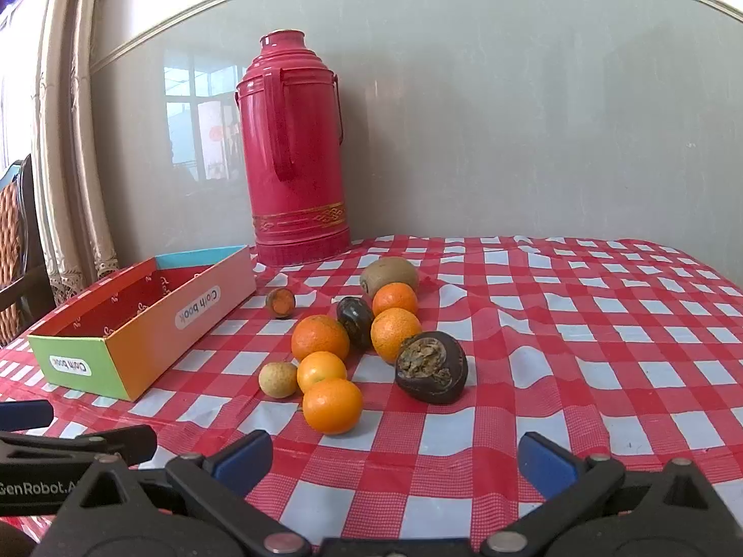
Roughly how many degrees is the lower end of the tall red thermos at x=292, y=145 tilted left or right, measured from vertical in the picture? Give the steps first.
Ends: lower x=309, y=262; upper x=281, y=29
Result: Right by 7 degrees.
